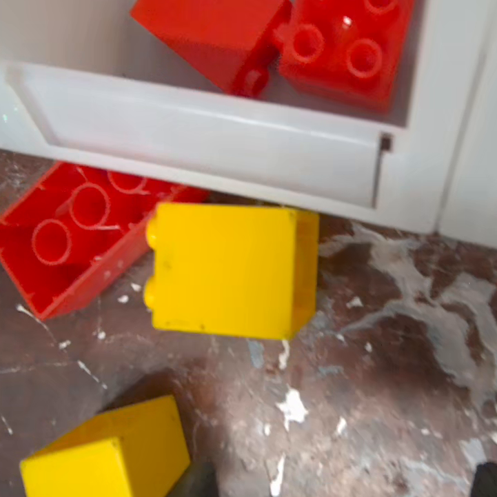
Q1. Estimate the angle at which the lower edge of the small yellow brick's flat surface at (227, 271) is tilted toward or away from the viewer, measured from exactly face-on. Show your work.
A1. Normal (right, down, forward): x=-0.33, y=0.06, z=-0.94
Result: Away from the viewer by 6 degrees.

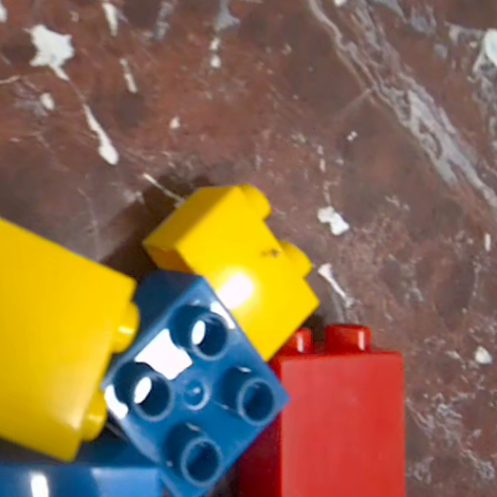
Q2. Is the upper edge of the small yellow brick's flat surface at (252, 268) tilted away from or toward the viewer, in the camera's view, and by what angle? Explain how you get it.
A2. Normal (right, down, forward): x=0.59, y=0.04, z=-0.81
Result: Toward the viewer by 5 degrees.

